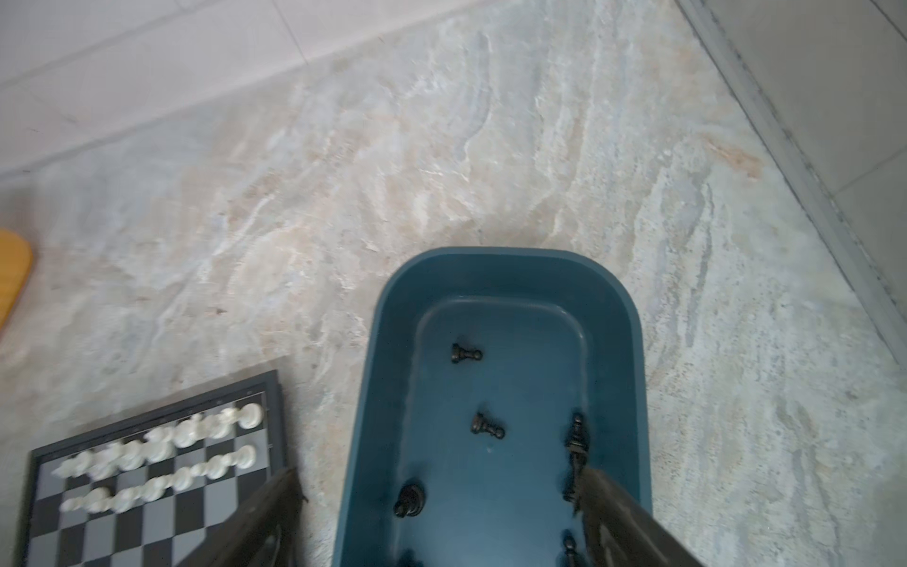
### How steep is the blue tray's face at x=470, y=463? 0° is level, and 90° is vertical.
1°.

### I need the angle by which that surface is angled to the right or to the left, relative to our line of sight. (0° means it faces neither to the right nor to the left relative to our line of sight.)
4° left.

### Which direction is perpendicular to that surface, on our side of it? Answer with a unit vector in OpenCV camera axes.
(-0.13, -0.35, -0.93)

